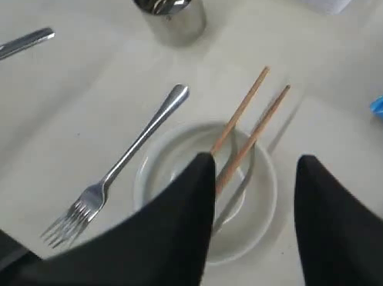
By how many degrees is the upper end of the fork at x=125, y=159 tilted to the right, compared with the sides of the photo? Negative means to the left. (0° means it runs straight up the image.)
39
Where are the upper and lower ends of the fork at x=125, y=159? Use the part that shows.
x=185, y=85 and x=53, y=248
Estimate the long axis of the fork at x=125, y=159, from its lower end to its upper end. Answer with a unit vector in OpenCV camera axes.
(0.61, -0.79, 0.03)
